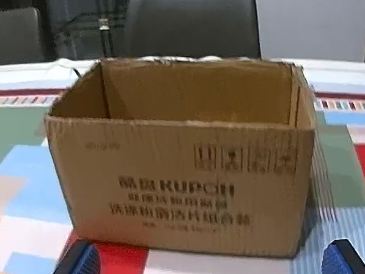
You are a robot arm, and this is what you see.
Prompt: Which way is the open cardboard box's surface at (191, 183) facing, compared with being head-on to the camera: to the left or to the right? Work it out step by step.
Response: Normal (right, down, forward): (-0.19, 0.53, -0.83)
Result: Left.

